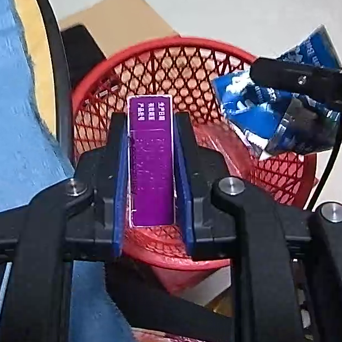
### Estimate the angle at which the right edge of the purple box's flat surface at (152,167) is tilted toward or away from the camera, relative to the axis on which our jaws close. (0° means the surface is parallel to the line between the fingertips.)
7 degrees toward

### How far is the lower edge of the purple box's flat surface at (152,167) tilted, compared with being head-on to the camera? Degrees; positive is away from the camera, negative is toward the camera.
4

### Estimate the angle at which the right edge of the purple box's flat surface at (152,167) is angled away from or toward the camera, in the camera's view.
5 degrees toward

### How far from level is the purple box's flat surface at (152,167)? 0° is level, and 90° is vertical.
23 degrees

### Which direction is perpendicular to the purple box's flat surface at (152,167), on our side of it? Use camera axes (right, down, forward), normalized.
(-0.03, 0.08, -1.00)

